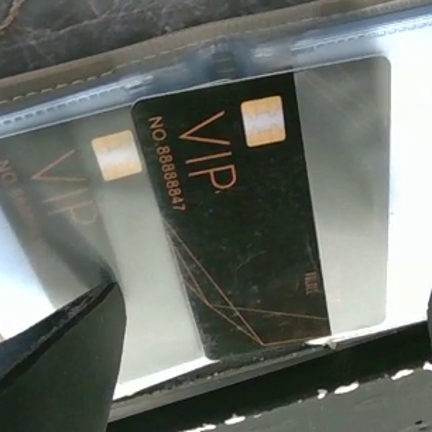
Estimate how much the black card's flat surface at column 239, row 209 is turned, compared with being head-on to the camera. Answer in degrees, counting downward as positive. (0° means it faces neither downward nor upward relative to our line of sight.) 36
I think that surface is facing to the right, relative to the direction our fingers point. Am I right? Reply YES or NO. YES
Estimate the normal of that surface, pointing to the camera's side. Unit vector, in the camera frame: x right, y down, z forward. [0.08, 0.60, -0.80]
